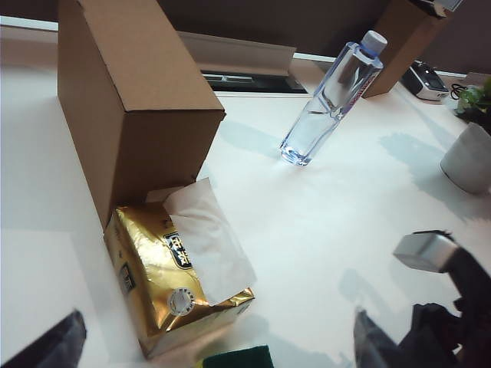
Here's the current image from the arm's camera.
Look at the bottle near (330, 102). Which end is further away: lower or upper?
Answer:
the lower end
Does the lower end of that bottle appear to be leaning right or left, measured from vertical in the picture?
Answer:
left
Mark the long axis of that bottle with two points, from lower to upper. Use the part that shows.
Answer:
(288, 162) and (379, 34)
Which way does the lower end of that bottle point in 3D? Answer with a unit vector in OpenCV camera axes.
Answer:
[-0.40, 0.64, 0.65]
